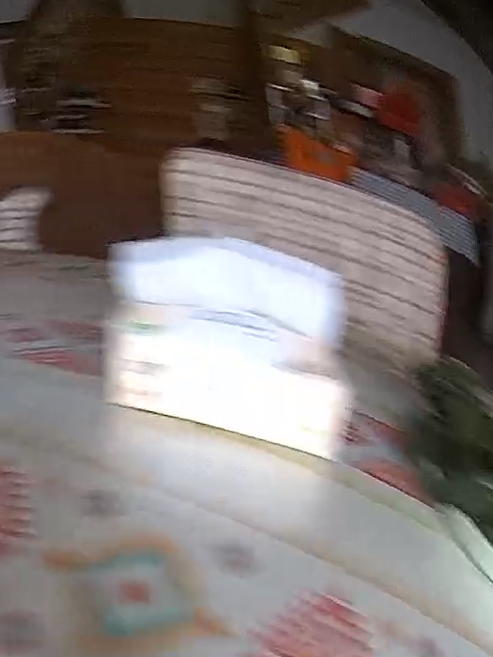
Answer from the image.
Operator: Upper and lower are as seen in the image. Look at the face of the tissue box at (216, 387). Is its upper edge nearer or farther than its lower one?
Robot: nearer
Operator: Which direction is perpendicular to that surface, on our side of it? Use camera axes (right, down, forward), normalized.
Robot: (0.05, 0.35, -0.93)
